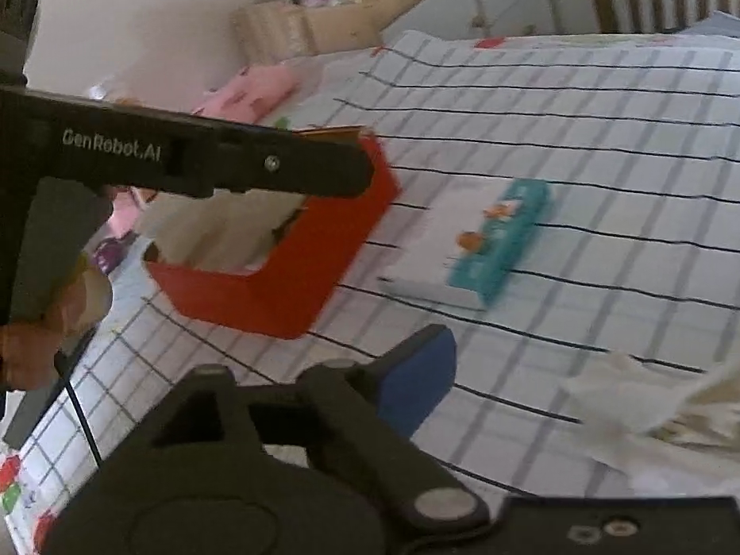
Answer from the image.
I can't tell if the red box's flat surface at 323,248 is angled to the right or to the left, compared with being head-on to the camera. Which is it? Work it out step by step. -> Normal (right, down, forward): [0.78, 0.05, -0.63]
Result: To the right
